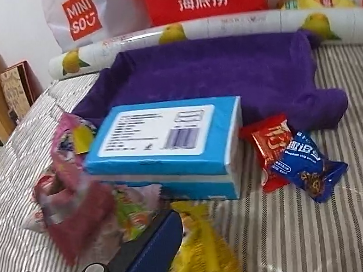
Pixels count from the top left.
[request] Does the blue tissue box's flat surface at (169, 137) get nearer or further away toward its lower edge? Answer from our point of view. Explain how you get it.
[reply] Normal (right, down, forward): [-0.31, -0.68, -0.66]
Result: Nearer
